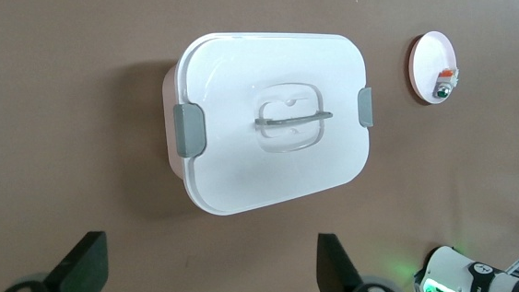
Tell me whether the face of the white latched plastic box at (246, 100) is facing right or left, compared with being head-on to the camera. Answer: Right.
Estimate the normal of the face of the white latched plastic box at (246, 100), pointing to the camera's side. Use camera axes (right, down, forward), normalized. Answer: [0.55, 0.10, -0.83]
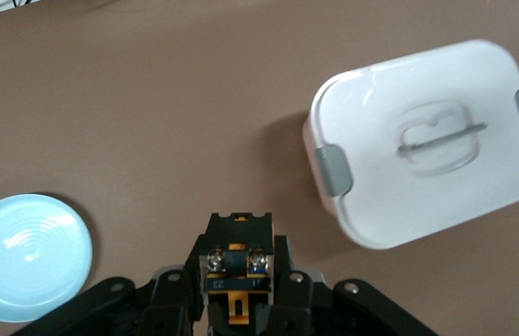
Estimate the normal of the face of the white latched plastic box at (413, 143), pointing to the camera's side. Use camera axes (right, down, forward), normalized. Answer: [0.14, -0.01, -0.99]
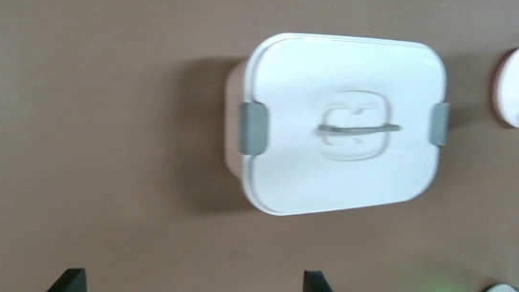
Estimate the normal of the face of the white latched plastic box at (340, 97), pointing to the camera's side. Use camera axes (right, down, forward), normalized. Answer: [0.43, 0.14, -0.89]
